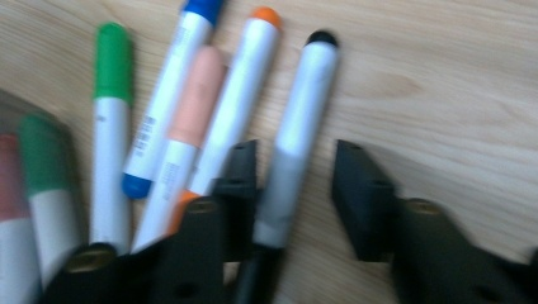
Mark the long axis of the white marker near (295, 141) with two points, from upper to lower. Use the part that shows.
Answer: (326, 32) and (265, 245)
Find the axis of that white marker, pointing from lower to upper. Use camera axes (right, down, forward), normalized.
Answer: x=0.28, y=-0.96, z=0.09
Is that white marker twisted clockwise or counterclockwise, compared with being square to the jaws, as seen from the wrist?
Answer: CW.
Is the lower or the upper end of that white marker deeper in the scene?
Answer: Upper.
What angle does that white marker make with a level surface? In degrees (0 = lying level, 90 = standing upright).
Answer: 3 degrees.
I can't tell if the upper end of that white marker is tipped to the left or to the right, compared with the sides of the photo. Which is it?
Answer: Right.
